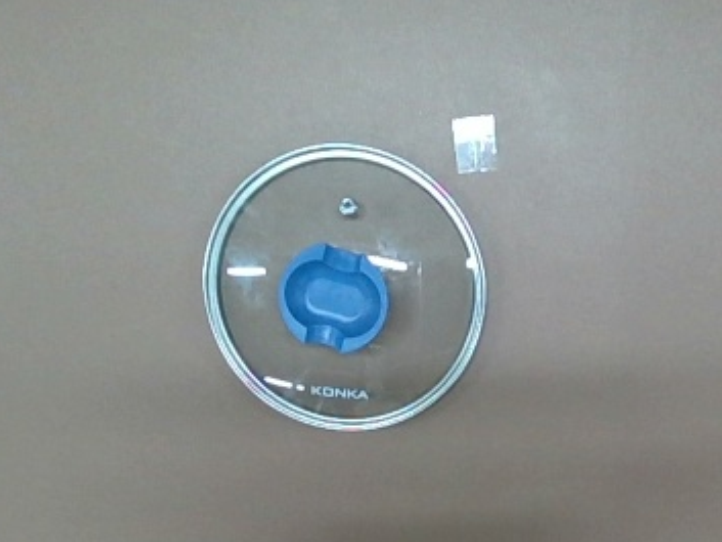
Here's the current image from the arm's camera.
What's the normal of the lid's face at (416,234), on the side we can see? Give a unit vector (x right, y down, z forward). [-0.10, 0.05, -0.99]
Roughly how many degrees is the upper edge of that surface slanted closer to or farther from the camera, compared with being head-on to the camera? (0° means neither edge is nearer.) 1 degree closer
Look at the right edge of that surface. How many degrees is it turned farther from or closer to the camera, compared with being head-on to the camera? 2 degrees closer
